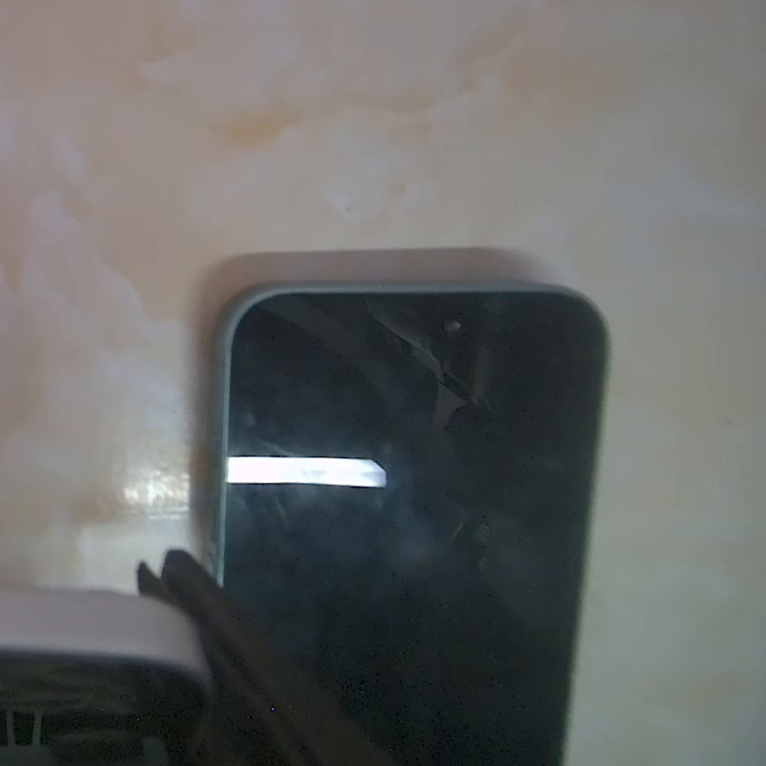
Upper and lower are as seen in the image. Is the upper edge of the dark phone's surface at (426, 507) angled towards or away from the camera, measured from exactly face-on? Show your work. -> Normal (right, down, forward): x=0.50, y=0.27, z=-0.82
Result: towards
